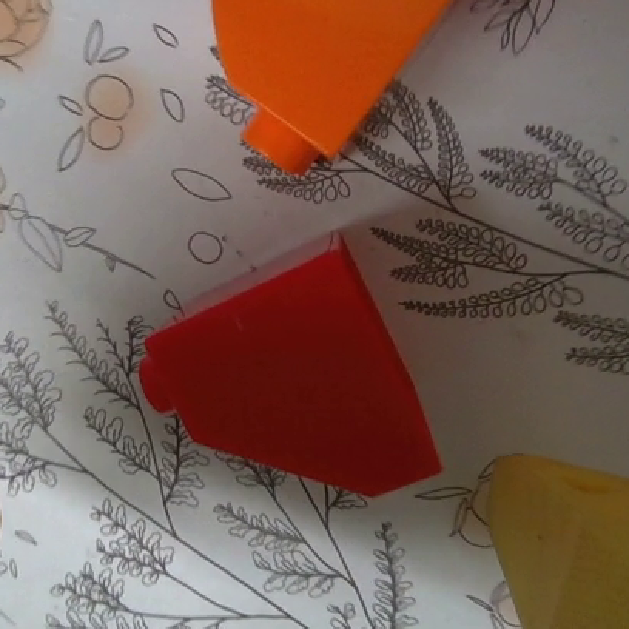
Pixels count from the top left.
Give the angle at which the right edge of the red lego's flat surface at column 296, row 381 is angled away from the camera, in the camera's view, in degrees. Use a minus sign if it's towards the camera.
-3

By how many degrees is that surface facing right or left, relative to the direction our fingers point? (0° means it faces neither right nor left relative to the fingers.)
9 deg left

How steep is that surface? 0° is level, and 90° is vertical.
3 deg

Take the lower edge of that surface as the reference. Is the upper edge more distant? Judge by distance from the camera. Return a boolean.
false

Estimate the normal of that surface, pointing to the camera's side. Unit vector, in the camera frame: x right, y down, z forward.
x=-0.02, y=0.26, z=-0.97

